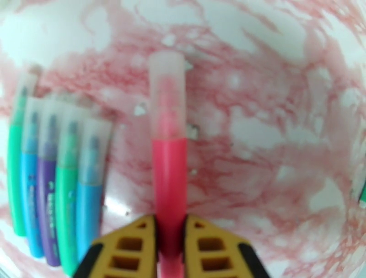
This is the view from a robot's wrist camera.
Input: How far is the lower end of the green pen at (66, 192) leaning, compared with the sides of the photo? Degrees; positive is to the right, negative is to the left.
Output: -2
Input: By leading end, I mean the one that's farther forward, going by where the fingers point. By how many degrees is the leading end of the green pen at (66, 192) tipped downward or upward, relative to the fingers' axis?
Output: 61° upward
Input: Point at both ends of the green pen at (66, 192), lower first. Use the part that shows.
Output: (70, 276) and (77, 106)
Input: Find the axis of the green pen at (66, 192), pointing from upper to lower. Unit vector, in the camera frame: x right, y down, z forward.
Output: (-0.19, 0.98, 0.00)
